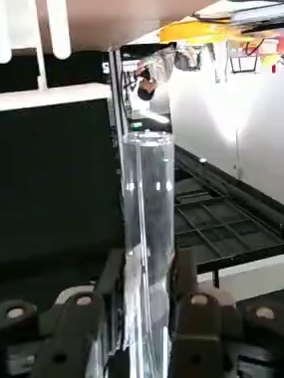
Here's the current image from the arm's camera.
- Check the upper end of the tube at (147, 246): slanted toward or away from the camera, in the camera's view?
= toward
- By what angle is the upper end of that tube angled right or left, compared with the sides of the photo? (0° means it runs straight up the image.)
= 1° right
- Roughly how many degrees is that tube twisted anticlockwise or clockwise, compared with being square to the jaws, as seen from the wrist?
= 2° clockwise
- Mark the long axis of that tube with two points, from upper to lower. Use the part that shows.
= (149, 132) and (144, 377)
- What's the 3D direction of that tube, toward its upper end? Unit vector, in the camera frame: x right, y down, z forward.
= (0.01, -0.98, -0.22)
